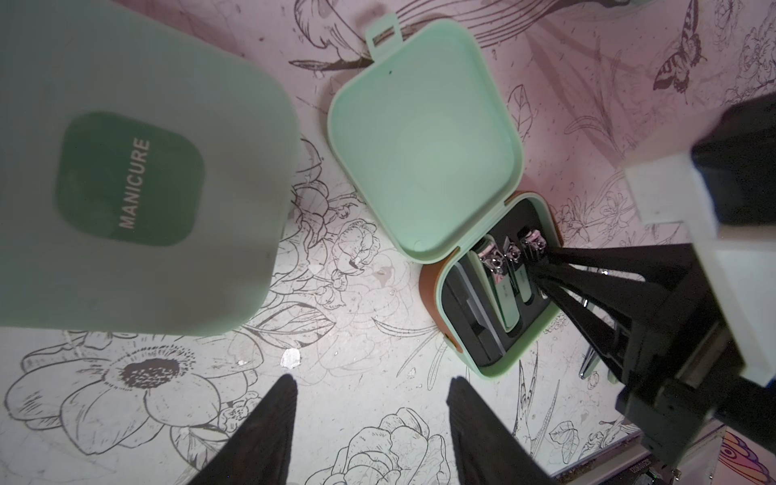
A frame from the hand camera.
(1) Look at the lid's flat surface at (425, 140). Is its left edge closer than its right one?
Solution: Yep
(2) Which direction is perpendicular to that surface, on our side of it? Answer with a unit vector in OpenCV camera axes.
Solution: x=0.42, y=0.19, z=-0.89
